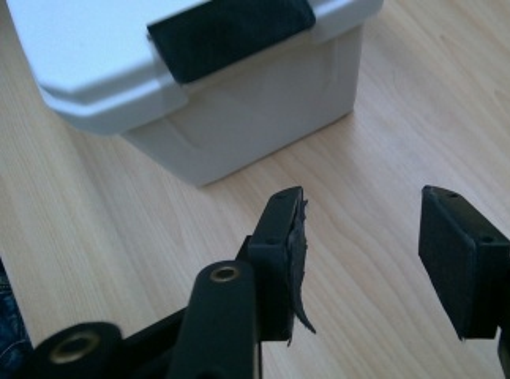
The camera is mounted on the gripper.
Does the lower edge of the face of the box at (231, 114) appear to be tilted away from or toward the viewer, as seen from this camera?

away

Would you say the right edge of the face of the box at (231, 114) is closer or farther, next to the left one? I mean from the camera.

farther

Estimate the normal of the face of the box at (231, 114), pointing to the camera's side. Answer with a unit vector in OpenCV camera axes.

x=0.43, y=0.83, z=-0.35

